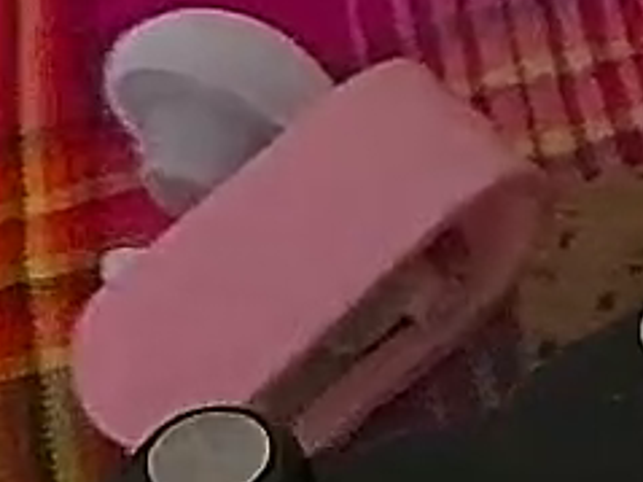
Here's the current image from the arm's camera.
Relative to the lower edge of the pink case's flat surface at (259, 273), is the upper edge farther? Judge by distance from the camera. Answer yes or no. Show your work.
Normal (right, down, forward): x=-0.21, y=-0.43, z=-0.88
Result: Yes

